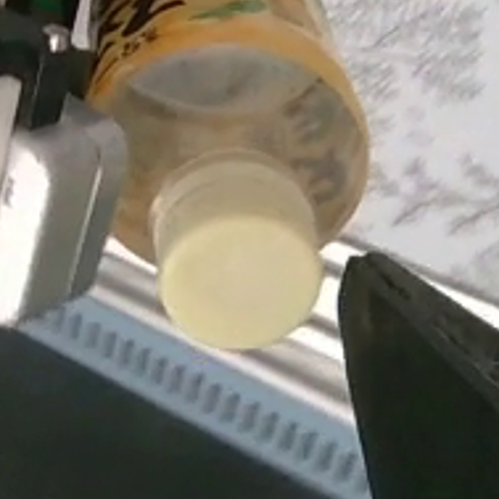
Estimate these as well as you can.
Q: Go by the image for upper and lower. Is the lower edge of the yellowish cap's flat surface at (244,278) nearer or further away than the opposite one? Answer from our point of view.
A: further away
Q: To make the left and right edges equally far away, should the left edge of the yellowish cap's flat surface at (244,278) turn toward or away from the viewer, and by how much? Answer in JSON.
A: {"turn": "none", "degrees": 0}
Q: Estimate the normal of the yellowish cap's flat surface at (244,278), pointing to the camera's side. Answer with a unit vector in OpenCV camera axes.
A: x=0.01, y=0.45, z=-0.89
